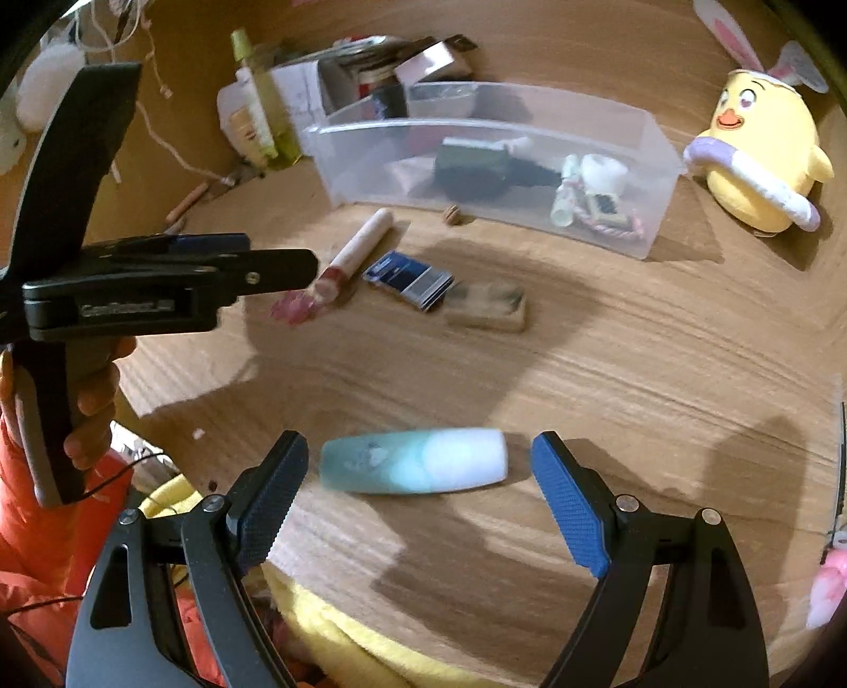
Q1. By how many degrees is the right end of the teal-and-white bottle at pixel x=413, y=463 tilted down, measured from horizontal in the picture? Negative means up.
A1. -4

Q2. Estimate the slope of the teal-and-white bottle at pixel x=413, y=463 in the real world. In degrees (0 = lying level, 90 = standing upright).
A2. 1 degree

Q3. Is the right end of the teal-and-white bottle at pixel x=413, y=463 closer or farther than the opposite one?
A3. Closer

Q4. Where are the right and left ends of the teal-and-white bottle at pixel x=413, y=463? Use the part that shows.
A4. x=508, y=453 and x=317, y=467

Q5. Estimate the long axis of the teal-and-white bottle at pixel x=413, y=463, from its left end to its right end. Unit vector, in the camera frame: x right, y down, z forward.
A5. (0.99, -0.13, -0.11)

